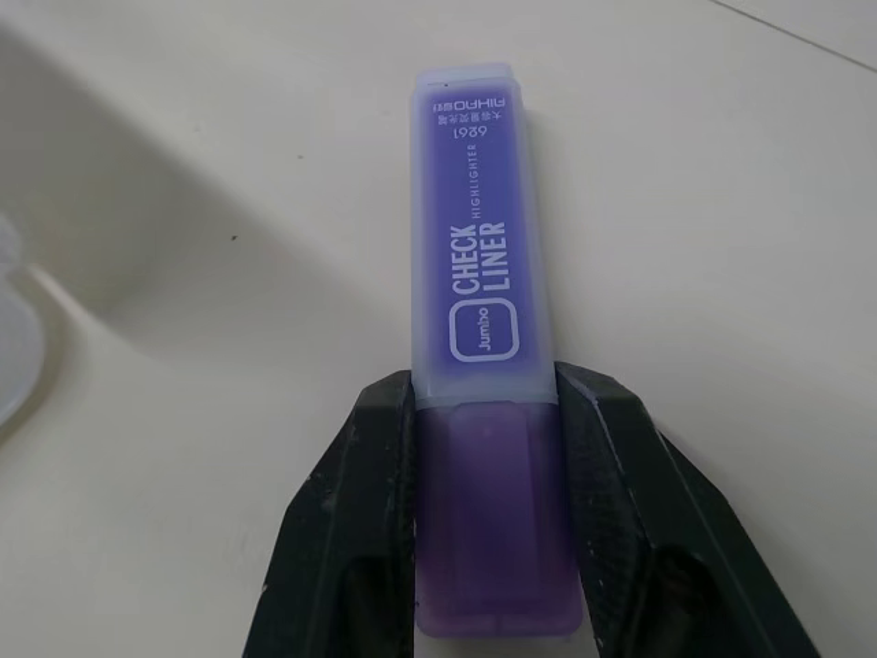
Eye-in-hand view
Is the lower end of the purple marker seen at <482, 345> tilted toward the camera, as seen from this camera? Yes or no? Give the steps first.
Ends: lower <497, 634>; upper <466, 66>
Axis, upper to lower (right, down, forward): (0.02, 0.92, -0.39)
Result: Yes
